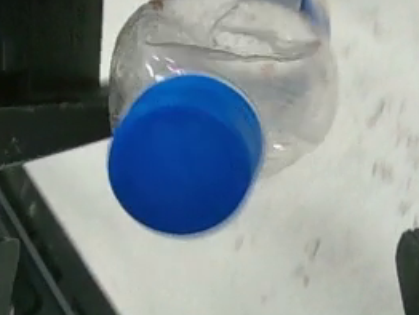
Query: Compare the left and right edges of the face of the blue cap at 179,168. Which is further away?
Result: left
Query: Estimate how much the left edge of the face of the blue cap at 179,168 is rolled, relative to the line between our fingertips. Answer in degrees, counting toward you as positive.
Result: -10
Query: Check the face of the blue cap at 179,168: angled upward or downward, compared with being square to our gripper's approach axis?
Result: up
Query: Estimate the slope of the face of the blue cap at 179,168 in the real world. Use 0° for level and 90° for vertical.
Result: 42 deg
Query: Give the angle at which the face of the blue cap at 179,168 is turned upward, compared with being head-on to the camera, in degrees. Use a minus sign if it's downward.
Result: -12
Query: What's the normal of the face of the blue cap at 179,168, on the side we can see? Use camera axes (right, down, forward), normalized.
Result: (-0.18, 0.18, -0.97)
